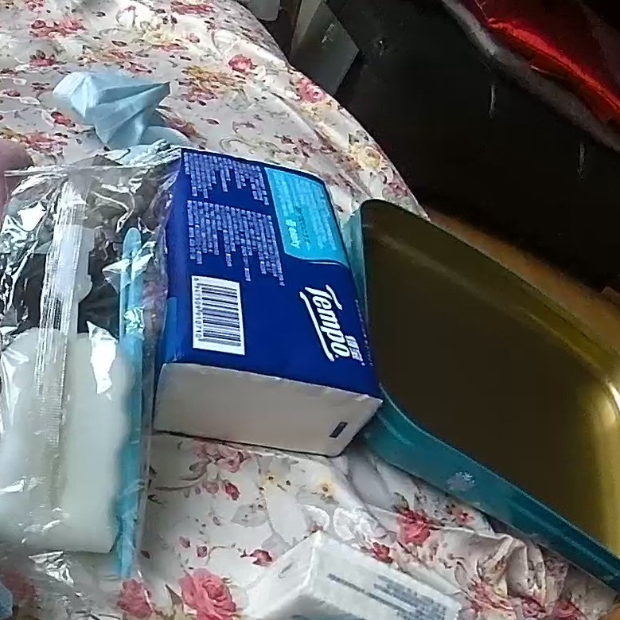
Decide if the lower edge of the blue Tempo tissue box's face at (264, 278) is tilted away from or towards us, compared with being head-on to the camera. towards us
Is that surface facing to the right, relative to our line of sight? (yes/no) yes
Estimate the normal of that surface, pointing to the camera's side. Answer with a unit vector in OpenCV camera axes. [0.38, -0.64, -0.67]
